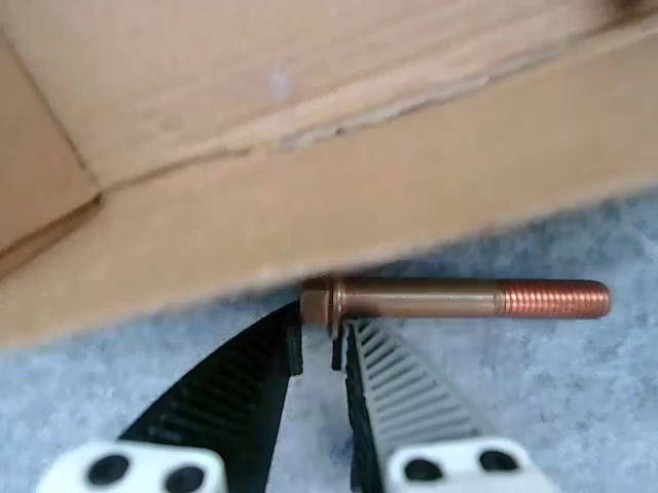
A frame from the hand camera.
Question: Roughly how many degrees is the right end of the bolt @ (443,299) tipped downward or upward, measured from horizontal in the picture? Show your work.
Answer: Ends: right (611,298); left (300,300)
Result: 0 deg.

